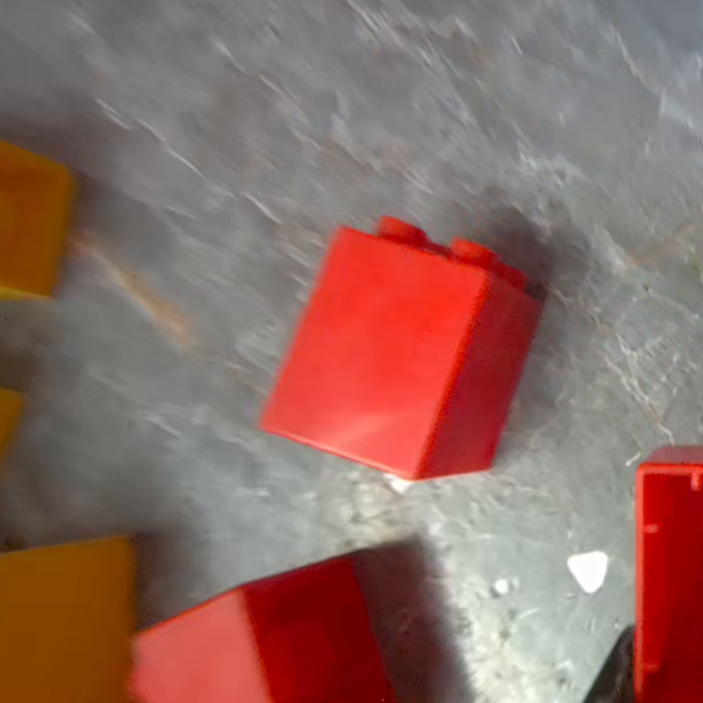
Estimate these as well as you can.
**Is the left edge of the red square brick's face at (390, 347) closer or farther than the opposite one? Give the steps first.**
Normal (right, down, forward): x=-0.55, y=-0.13, z=-0.83
Result: Farther

